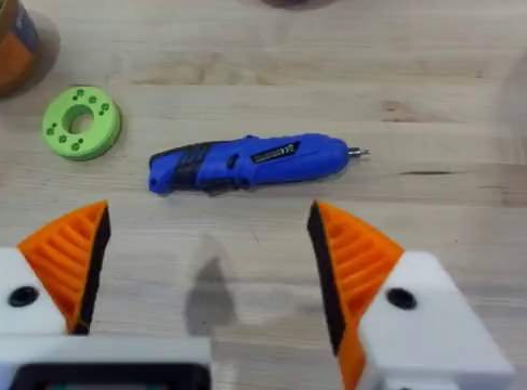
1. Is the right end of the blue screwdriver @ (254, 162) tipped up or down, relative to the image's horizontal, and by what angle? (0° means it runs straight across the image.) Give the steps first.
Ends: right (368, 152); left (147, 172)
Result: 5 degrees up
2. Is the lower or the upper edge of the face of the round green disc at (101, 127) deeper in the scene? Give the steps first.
Normal (right, down, forward): [0.02, -0.29, -0.96]
Result: upper
